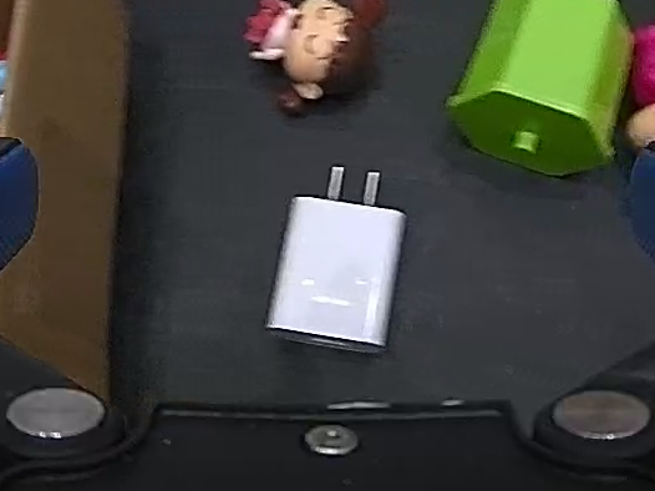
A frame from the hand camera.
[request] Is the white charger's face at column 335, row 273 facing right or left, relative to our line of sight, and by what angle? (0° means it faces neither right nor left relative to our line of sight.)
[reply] left by 2°
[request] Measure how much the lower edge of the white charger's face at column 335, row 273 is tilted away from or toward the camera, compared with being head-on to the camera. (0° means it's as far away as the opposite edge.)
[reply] toward by 13°
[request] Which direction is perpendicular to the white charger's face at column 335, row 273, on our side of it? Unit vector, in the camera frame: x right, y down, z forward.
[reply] [-0.04, -0.26, -0.97]
